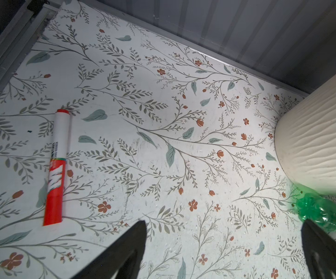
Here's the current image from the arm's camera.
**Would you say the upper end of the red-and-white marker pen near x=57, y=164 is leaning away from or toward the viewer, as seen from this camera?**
away

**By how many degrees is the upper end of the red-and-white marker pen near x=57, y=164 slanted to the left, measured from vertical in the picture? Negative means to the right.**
-5

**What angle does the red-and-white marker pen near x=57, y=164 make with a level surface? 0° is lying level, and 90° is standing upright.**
0 deg

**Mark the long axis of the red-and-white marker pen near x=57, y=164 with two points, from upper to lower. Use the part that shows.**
x=63, y=109 and x=52, y=224

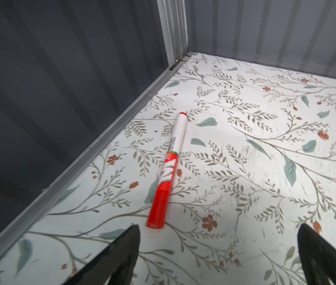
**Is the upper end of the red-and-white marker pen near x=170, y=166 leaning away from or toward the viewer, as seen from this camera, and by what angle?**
33 deg away

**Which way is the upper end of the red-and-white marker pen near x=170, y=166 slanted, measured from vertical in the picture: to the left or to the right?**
right

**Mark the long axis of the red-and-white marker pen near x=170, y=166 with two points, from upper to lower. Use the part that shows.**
x=184, y=112 and x=154, y=228

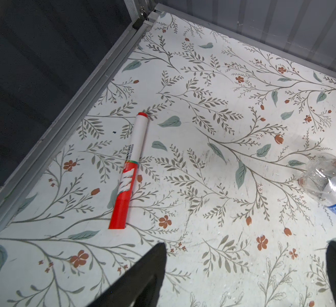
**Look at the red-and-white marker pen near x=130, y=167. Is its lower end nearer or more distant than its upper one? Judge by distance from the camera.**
nearer

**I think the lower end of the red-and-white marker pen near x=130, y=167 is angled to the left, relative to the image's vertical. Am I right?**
yes

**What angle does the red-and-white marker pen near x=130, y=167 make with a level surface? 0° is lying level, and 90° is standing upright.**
0 deg

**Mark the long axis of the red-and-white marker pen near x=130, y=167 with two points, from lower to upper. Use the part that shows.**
x=116, y=228 and x=143, y=112

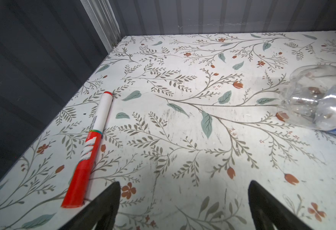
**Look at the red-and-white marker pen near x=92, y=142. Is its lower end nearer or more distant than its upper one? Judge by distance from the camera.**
nearer

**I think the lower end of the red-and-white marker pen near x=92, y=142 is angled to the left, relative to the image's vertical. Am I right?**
yes

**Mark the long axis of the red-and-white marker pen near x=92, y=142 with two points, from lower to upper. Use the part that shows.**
x=72, y=207 and x=108, y=91

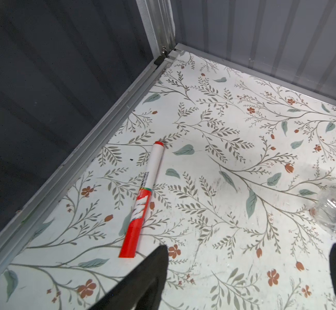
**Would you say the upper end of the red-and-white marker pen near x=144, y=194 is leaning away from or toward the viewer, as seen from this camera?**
away

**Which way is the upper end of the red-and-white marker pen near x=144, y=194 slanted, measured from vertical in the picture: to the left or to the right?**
right

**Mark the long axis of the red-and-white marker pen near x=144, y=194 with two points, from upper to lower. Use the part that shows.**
x=159, y=141 and x=126, y=257

